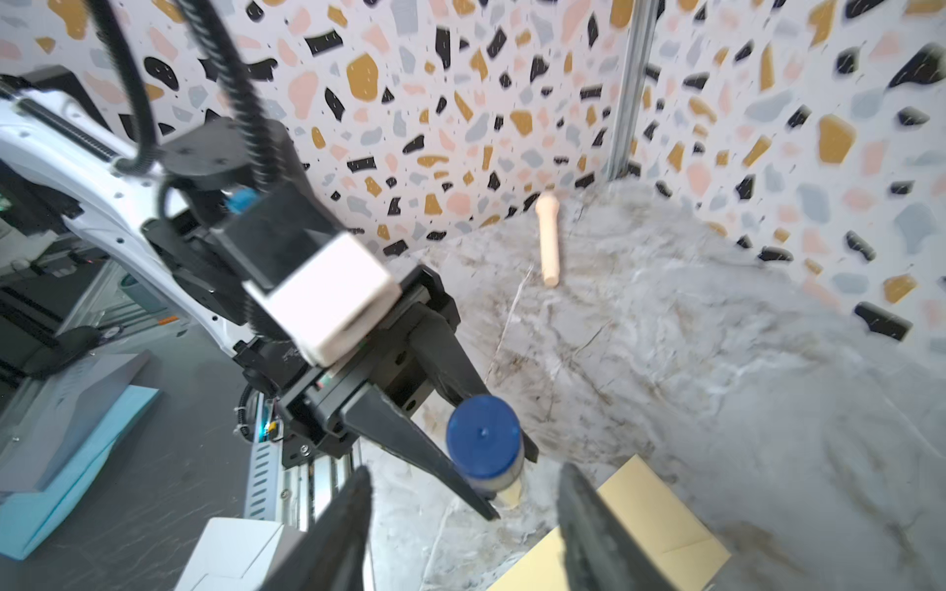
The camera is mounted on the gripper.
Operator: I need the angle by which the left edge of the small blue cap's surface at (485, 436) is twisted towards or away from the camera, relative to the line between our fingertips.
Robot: 12 deg away
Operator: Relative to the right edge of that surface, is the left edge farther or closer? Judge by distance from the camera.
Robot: farther
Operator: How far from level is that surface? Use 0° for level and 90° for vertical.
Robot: 15 deg
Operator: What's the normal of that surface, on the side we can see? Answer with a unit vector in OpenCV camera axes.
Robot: [-0.18, -0.48, -0.86]
